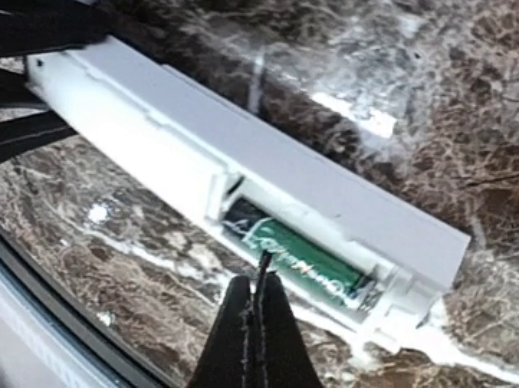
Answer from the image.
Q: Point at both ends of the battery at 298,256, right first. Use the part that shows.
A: 369,301 and 228,209
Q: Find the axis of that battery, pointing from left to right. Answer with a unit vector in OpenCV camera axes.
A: x=0.80, y=0.53, z=-0.29
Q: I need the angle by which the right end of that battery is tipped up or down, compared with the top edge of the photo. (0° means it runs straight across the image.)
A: down by 33 degrees
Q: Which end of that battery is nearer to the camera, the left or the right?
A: right
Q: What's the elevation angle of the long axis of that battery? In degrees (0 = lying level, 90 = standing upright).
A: 0 degrees
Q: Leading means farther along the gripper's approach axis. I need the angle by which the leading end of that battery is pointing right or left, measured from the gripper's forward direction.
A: left by 54 degrees
